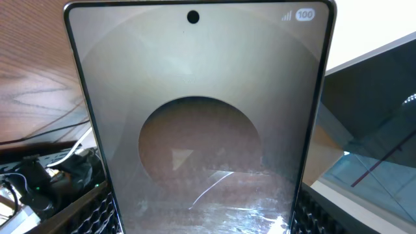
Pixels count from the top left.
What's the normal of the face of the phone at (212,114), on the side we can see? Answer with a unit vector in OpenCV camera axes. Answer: [-0.04, 0.39, -0.92]
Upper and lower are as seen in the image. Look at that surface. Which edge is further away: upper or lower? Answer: Lower
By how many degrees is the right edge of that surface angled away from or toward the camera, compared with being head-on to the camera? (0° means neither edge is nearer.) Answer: Toward by 1 deg
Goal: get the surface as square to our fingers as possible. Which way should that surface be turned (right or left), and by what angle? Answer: Turn it right by 2 deg
